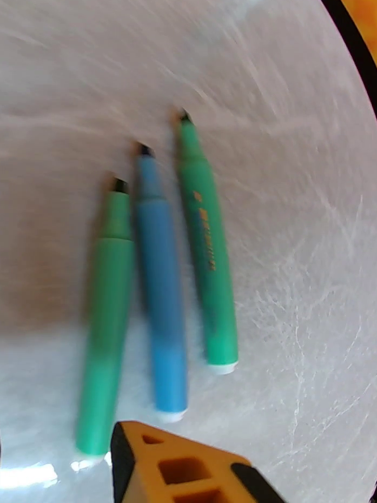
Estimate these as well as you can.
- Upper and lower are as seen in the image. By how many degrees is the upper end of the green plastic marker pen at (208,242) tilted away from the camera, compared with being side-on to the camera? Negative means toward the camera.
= 2
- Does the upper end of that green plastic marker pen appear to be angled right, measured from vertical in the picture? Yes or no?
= No
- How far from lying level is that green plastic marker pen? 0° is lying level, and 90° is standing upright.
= 2 degrees
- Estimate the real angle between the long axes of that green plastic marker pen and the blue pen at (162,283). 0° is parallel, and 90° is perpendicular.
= 2 degrees
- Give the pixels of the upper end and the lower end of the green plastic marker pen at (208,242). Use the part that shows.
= (179,112) and (221,374)
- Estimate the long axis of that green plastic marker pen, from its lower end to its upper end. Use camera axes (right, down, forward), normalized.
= (-0.16, -0.99, 0.02)
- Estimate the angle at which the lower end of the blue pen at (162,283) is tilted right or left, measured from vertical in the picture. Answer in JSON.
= {"direction": "right", "degrees": 7}
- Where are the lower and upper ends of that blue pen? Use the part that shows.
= (171,422) and (139,144)
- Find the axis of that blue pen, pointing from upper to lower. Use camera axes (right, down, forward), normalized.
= (0.14, 0.99, -0.05)
